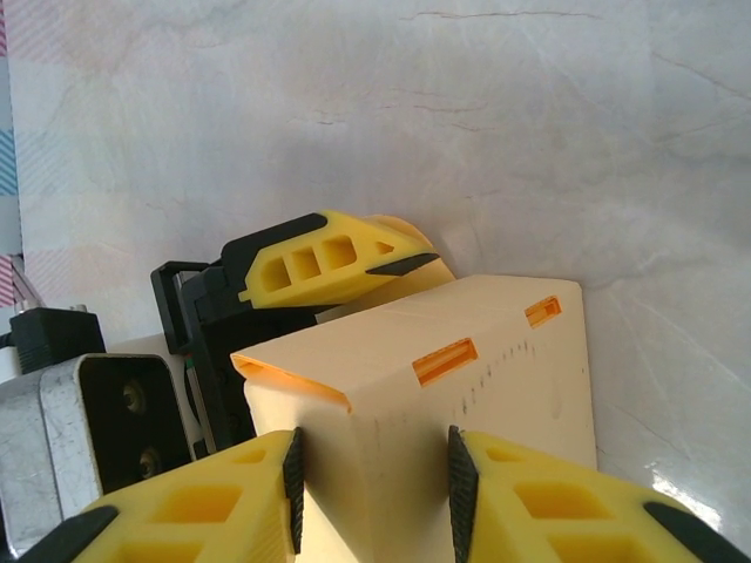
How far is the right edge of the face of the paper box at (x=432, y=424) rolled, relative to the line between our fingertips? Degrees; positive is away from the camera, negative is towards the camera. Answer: 43
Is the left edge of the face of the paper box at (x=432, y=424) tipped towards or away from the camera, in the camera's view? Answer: Towards.
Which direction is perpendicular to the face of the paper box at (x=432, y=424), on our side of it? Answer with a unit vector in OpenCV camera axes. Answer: [0.69, -0.06, -0.72]
